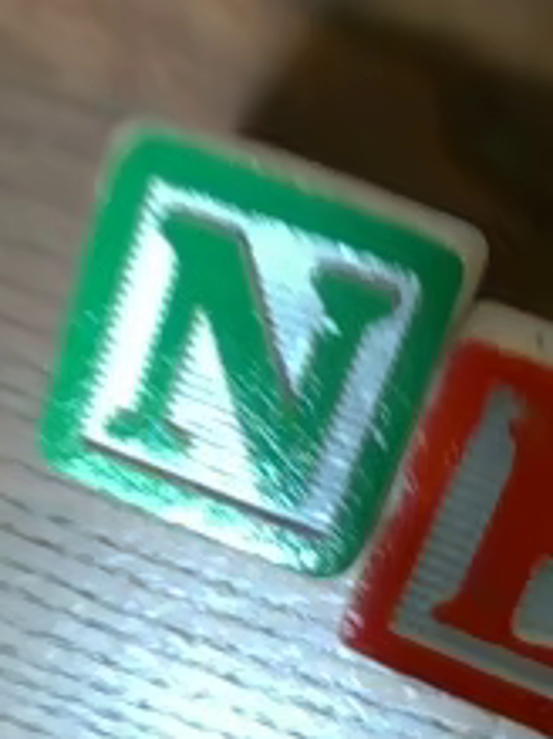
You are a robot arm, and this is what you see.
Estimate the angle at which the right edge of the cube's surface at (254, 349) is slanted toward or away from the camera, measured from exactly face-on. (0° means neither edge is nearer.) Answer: toward the camera by 14 degrees
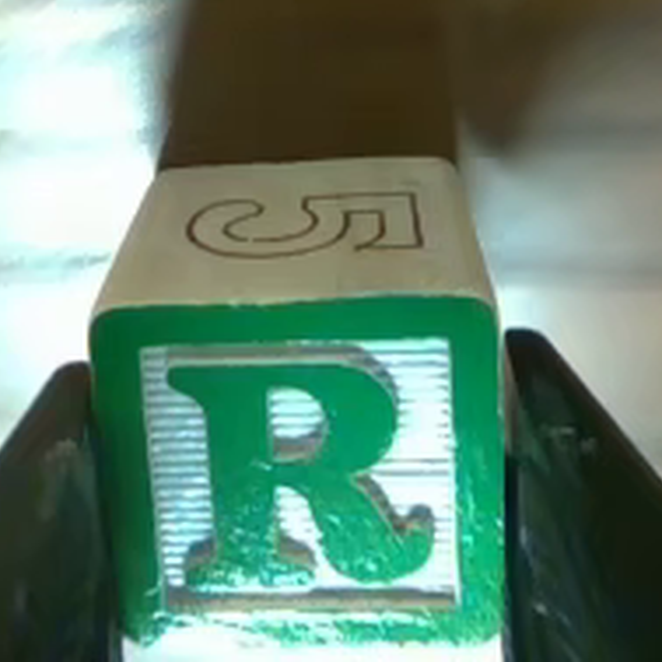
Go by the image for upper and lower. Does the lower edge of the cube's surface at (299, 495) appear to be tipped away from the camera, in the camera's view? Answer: yes
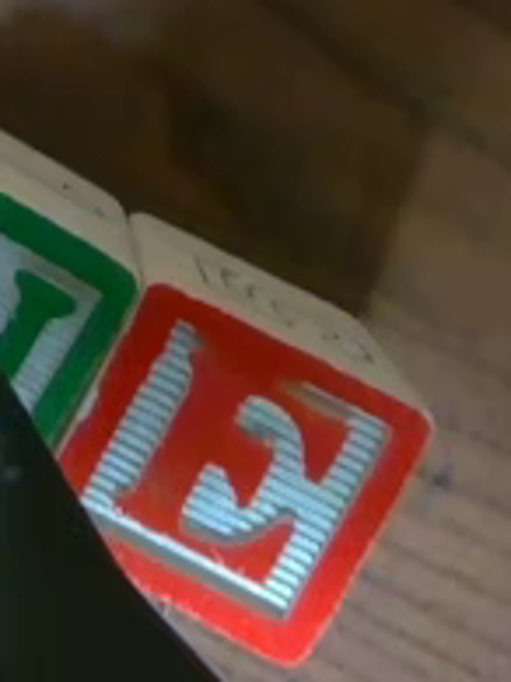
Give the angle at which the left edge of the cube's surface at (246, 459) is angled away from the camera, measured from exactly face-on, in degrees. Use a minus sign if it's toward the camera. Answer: -9
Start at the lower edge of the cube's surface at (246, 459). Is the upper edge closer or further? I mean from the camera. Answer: closer
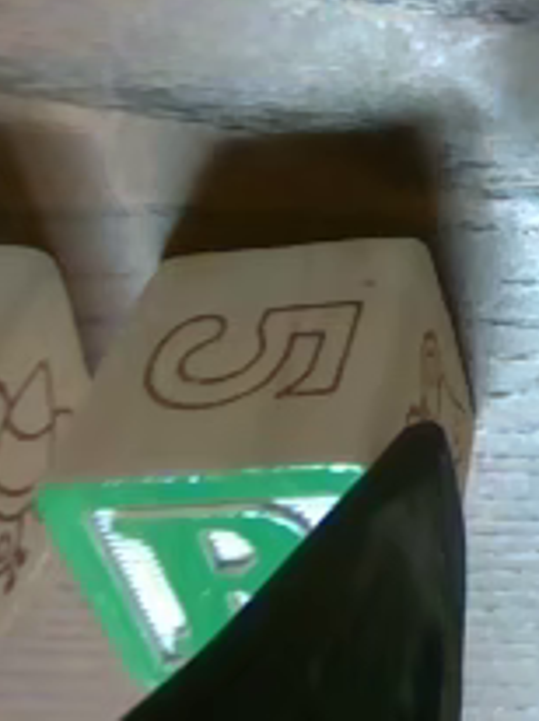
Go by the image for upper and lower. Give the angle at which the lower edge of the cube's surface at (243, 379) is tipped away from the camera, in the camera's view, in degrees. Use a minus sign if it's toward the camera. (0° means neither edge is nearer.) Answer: -45
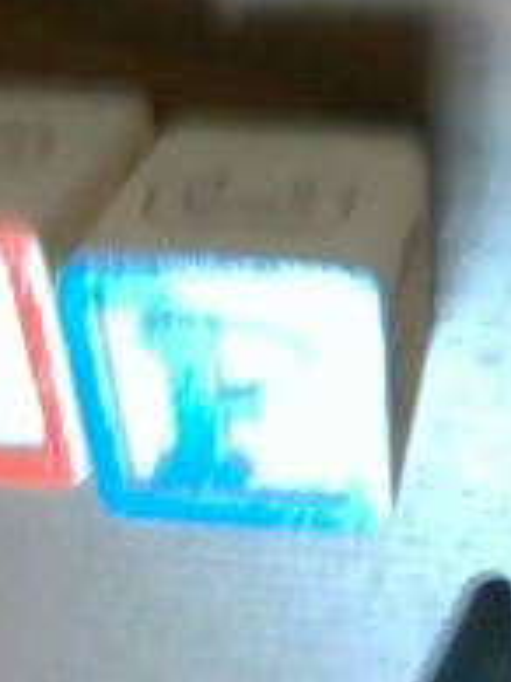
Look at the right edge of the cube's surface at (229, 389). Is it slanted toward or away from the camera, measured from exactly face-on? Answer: toward the camera
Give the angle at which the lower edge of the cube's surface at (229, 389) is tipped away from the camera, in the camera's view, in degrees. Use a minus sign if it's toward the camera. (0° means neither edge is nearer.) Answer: 37
